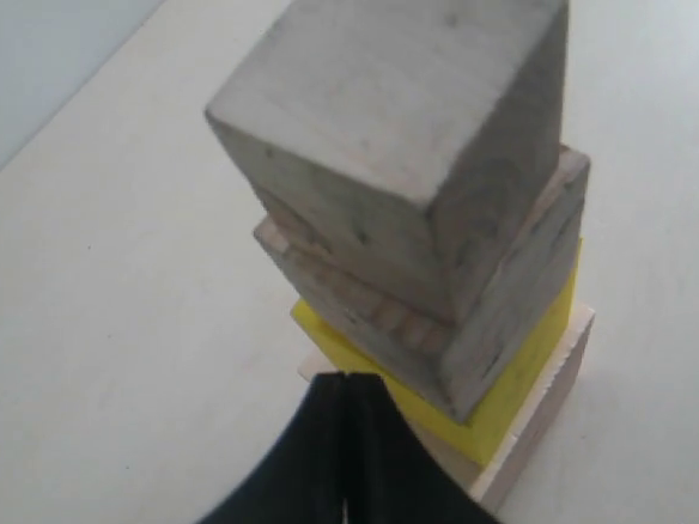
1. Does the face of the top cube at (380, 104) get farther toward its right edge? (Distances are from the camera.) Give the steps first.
Normal (right, down, forward): x=-0.22, y=-0.45, z=-0.86
Result: No.
